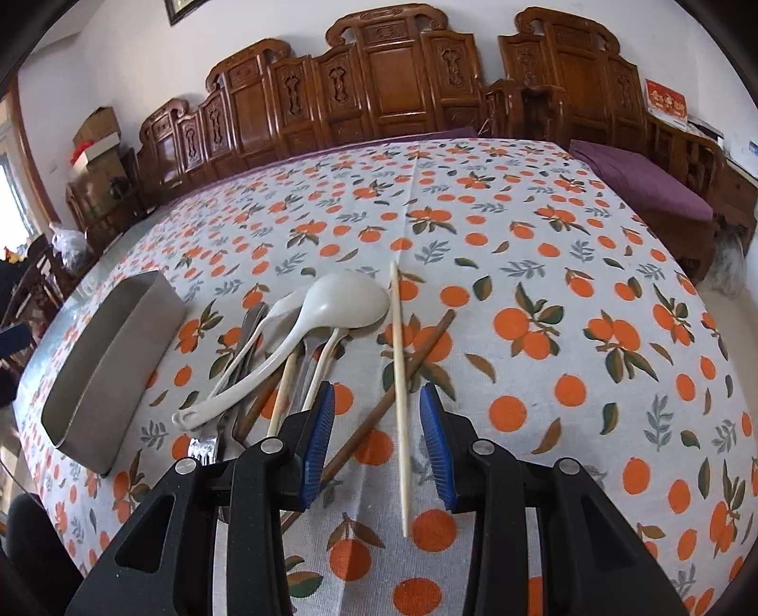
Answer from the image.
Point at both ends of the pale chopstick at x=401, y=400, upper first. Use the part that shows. x=392, y=260 and x=407, y=537
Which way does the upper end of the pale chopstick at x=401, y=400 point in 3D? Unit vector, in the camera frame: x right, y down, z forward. (-0.01, -0.73, 0.68)
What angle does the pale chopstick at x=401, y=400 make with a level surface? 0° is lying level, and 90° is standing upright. 2°
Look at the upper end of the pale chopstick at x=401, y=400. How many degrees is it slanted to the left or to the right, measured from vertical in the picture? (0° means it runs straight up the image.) To the left by 3°
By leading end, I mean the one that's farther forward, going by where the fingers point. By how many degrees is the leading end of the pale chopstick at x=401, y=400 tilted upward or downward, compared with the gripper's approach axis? Upward by 35°
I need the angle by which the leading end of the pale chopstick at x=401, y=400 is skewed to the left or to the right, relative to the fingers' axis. 0°
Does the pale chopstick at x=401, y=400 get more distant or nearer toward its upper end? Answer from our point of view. More distant
